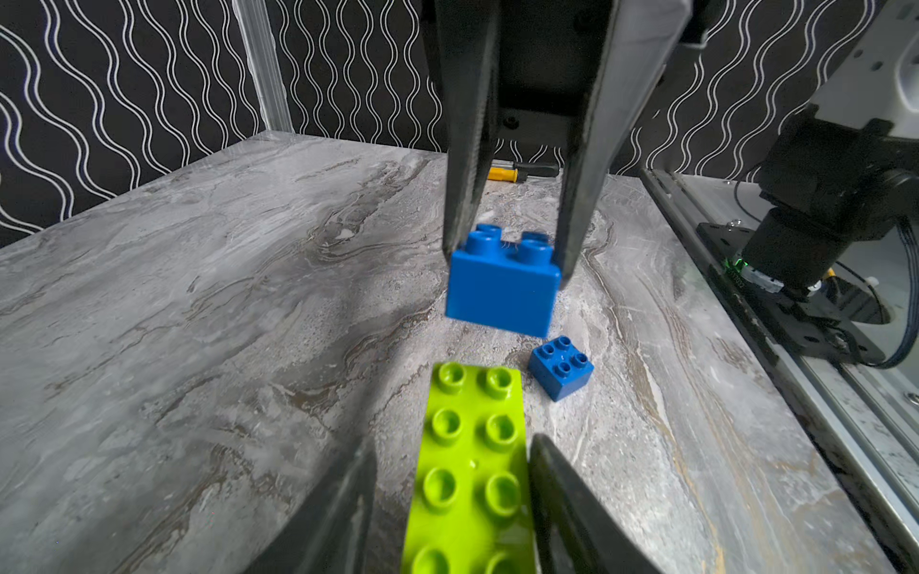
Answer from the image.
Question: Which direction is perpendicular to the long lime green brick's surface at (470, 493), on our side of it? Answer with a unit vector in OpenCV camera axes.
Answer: [0.02, -0.69, -0.73]

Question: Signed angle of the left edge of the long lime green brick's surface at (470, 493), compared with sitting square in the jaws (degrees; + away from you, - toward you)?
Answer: 0

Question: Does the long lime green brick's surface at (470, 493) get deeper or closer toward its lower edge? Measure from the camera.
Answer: Closer

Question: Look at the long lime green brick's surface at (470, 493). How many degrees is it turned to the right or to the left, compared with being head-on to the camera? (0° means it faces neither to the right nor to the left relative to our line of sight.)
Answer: To the right by 3°

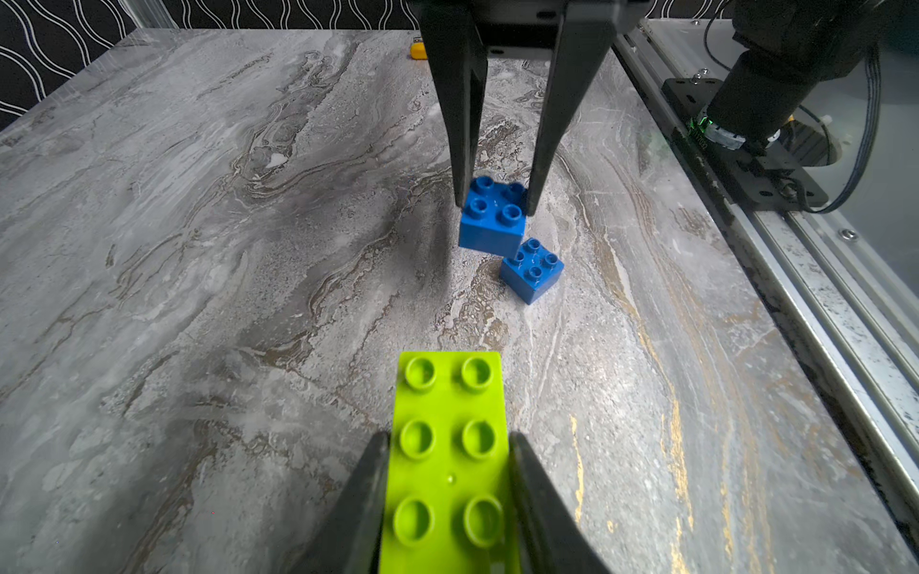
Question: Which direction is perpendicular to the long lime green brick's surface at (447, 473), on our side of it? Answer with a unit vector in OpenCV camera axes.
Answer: [0.01, -0.57, -0.82]

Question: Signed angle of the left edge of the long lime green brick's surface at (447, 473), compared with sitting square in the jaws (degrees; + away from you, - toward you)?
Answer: 0

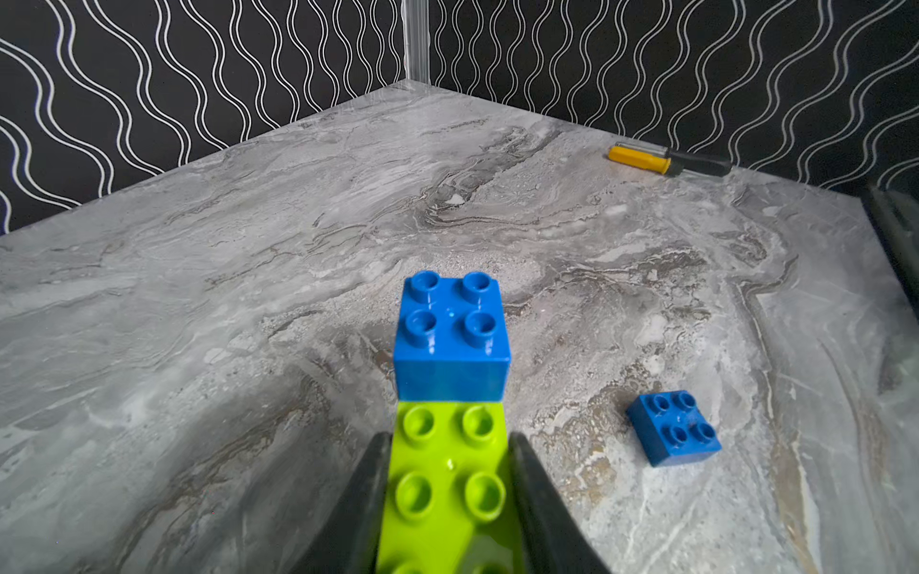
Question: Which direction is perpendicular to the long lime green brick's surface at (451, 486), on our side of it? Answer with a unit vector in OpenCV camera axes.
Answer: [0.06, -0.79, -0.62]

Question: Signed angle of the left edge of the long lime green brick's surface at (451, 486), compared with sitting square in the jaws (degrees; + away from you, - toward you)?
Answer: -3

